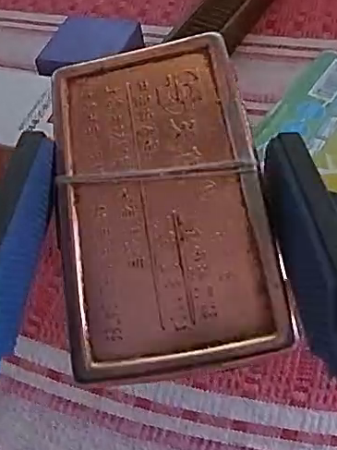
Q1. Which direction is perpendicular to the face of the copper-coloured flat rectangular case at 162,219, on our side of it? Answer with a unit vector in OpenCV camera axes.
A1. (-0.14, -0.30, -0.94)

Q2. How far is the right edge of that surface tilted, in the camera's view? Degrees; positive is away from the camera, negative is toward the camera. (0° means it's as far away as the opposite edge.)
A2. -9

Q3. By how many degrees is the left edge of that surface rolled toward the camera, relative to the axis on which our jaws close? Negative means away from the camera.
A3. -9

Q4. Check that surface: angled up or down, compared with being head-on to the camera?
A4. Up

